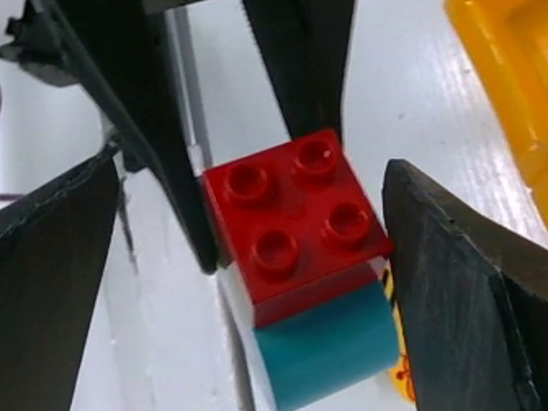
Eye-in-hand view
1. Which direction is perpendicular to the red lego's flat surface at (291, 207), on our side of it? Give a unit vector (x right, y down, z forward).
[0.02, -0.39, -0.92]
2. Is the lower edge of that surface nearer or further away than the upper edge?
nearer
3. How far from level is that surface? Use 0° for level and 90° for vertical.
43°
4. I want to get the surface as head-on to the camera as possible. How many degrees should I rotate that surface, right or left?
turn it left by 3°
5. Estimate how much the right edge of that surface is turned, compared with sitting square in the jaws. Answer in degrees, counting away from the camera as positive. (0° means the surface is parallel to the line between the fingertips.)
2
